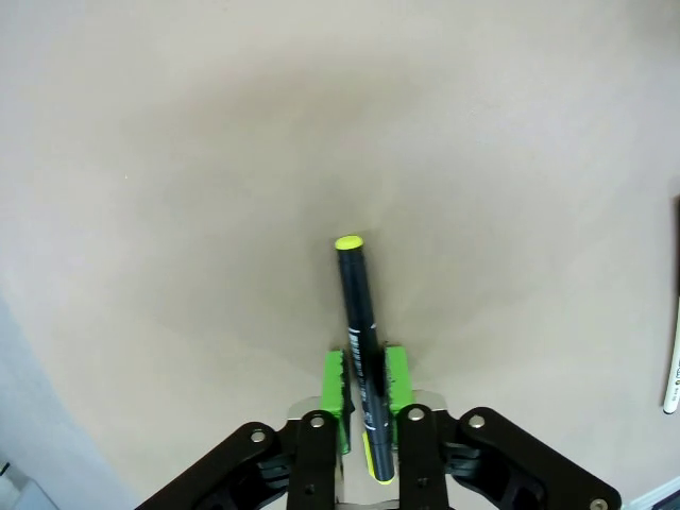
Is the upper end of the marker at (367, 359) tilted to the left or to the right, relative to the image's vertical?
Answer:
Left
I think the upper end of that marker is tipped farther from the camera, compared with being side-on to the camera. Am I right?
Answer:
No
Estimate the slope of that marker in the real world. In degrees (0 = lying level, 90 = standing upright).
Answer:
3°
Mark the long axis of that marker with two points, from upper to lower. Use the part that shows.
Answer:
(348, 235) and (384, 483)
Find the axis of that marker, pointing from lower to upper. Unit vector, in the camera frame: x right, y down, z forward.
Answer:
x=-0.15, y=-0.94, z=-0.30
